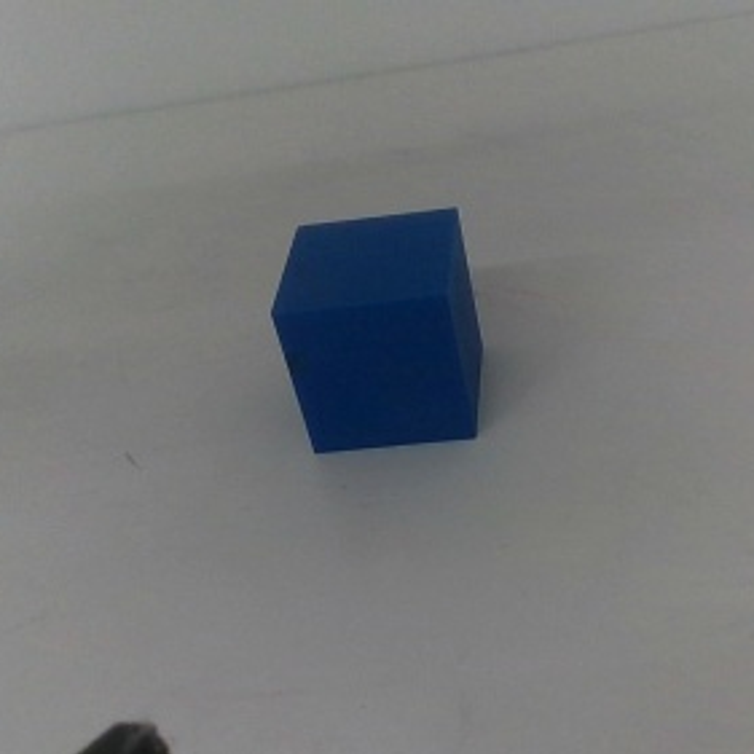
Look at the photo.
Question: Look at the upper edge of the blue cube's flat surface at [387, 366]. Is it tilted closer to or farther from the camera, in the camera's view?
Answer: closer

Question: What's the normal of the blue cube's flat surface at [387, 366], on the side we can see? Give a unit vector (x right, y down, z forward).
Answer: (-0.07, 0.58, -0.81)

